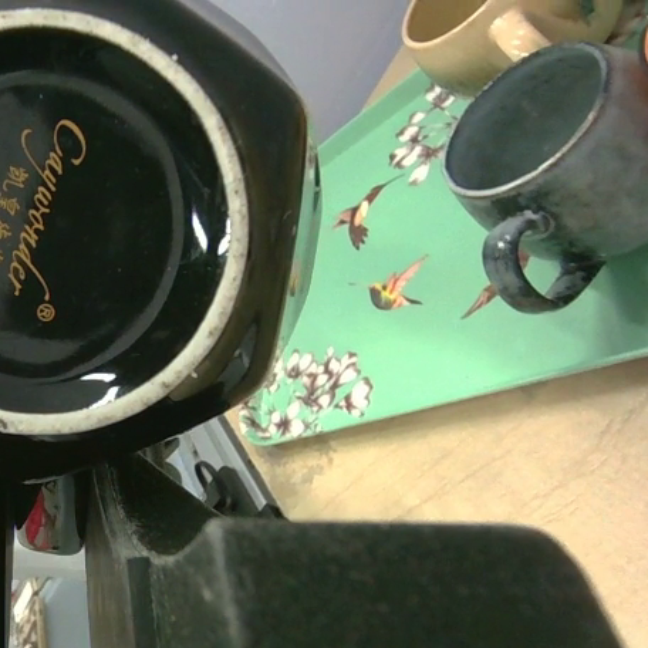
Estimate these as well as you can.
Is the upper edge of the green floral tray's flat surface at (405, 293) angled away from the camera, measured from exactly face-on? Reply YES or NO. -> YES
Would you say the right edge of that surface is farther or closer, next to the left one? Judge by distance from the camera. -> Closer
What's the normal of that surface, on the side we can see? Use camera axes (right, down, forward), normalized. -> x=-0.73, y=-0.38, z=-0.57
